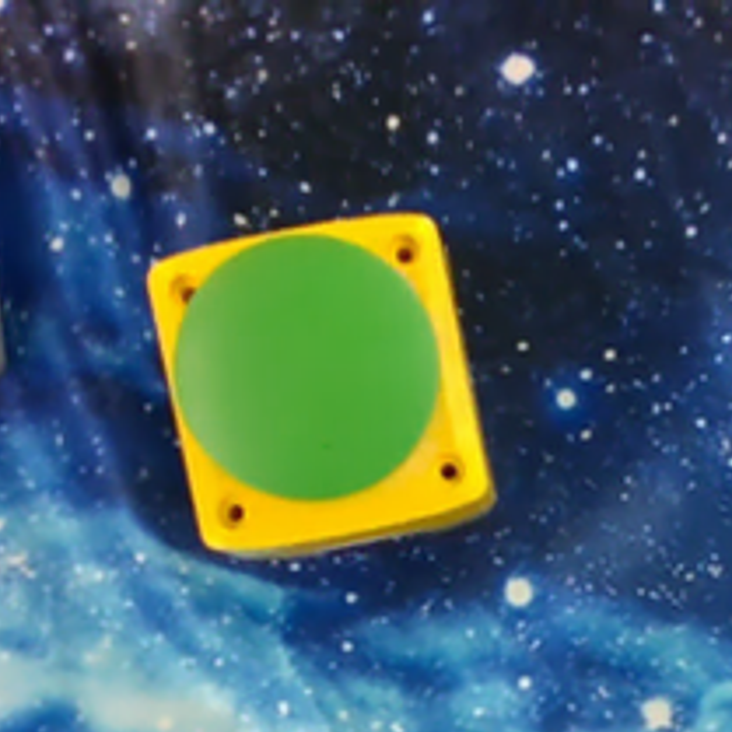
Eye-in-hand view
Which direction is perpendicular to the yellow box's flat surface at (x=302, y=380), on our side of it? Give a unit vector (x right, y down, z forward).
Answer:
(-0.11, -0.17, -0.98)
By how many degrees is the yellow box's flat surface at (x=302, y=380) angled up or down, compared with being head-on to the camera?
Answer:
10 degrees up
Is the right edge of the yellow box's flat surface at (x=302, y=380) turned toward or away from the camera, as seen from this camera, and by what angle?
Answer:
9 degrees toward
